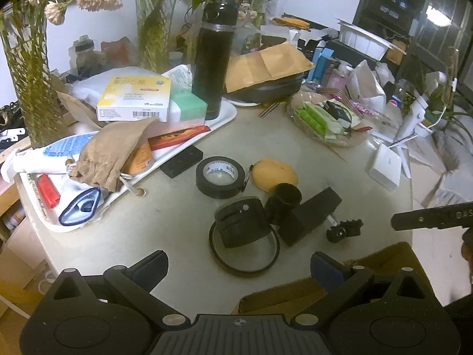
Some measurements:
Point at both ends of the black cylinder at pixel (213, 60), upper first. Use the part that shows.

(221, 2) and (206, 119)

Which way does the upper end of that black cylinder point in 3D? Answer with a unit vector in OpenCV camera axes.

[0.15, -0.70, -0.69]

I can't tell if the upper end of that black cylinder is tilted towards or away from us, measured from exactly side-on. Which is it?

Towards

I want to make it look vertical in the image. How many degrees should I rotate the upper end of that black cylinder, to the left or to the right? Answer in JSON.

{"turn": "left", "degrees": 7}

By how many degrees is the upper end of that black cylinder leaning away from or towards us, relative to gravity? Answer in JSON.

{"direction": "away", "degrees": 1}

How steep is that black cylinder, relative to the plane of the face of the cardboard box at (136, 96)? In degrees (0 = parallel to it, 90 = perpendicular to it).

79°

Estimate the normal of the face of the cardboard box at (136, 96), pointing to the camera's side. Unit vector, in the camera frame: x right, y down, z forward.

[0.30, -0.60, -0.74]

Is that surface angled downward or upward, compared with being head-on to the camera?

Up

